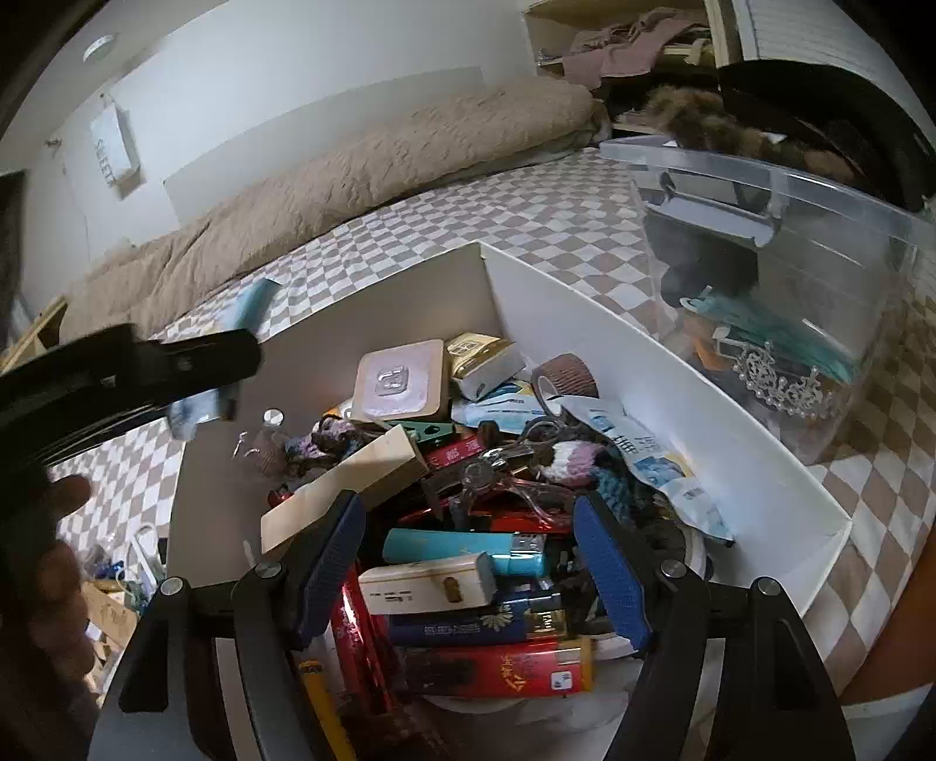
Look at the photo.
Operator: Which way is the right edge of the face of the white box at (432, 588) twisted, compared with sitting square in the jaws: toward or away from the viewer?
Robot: toward the viewer
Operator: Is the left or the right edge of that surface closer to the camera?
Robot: the right edge
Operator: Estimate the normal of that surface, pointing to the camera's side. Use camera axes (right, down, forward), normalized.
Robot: [-0.30, -0.22, -0.93]
